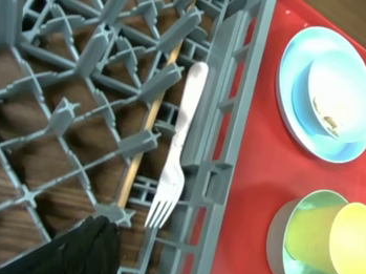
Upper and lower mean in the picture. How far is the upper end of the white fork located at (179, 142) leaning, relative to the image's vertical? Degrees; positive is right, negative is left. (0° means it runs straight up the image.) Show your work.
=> Ends: upper (198, 61); lower (159, 228)
Result: 13
